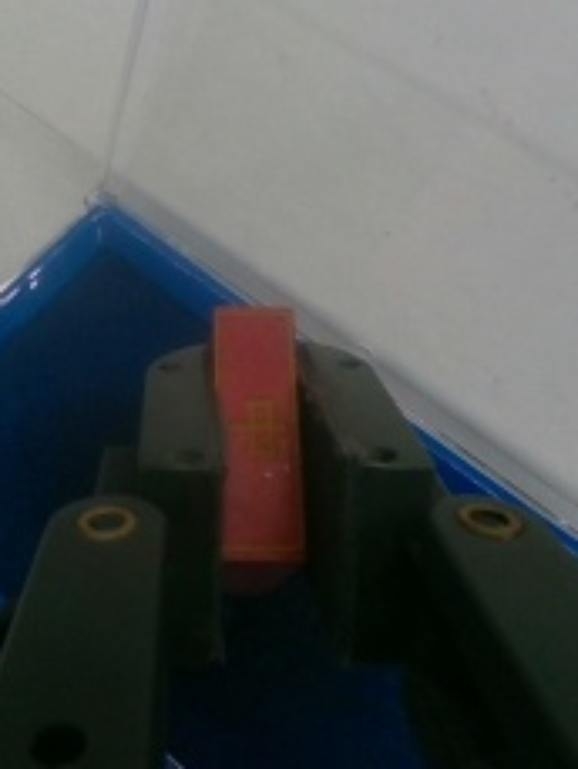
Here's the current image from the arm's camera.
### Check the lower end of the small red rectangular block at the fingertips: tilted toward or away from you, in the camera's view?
Toward me

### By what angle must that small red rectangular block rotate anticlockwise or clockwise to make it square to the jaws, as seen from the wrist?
Turn it 4 degrees clockwise

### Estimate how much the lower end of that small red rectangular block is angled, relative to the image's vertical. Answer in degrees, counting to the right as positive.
5

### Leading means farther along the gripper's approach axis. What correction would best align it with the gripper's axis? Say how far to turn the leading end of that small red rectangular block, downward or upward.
Turn it 47 degrees downward

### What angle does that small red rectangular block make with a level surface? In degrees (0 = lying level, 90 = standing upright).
1 degree

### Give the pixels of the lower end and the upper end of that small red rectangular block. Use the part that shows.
(273, 592) and (248, 308)

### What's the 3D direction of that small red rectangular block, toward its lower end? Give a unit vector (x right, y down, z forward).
x=0.10, y=0.91, z=-0.39

